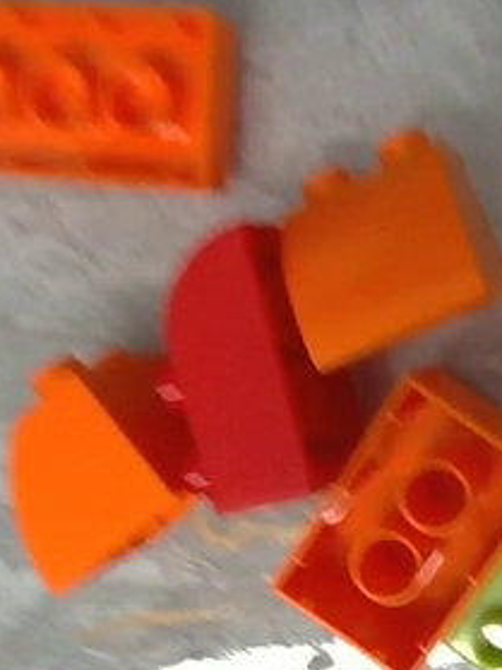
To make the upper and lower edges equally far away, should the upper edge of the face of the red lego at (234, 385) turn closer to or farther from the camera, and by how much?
Turn it farther from the camera by 8°.
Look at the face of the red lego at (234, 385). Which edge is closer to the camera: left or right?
Right.
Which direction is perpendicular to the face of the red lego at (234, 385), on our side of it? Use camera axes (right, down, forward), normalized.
(-0.42, 0.07, -0.90)
